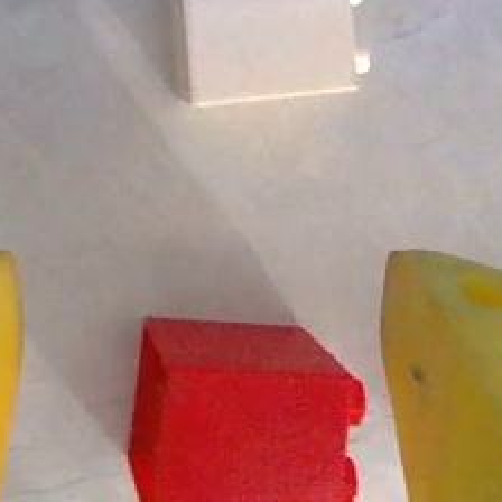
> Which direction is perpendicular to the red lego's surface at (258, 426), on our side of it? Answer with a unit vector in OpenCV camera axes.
[0.26, 0.23, -0.94]
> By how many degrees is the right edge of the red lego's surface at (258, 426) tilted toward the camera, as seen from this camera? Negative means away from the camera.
-16
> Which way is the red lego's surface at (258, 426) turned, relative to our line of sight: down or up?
down
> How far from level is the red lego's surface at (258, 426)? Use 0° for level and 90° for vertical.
1°
